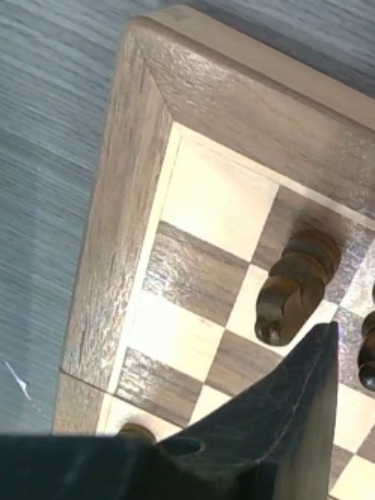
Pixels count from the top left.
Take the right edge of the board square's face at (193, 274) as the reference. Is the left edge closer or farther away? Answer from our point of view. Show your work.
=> Normal (right, down, forward): x=-0.44, y=0.49, z=-0.75
Result: Farther away.
